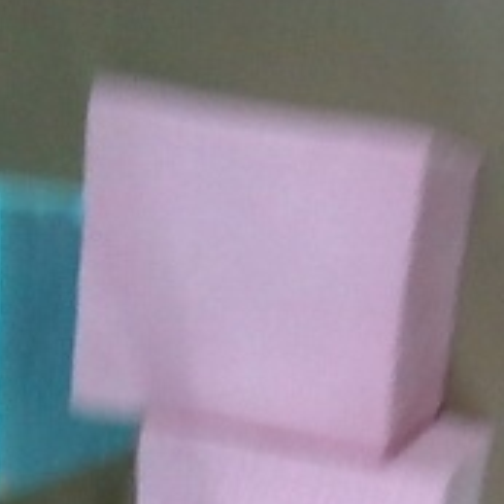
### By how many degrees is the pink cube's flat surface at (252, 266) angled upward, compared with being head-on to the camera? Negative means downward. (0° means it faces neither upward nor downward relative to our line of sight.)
-2

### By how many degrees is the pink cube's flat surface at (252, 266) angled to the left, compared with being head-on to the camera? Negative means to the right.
20

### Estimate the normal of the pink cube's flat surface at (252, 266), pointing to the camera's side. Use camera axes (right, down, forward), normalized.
[-0.34, 0.02, -0.94]

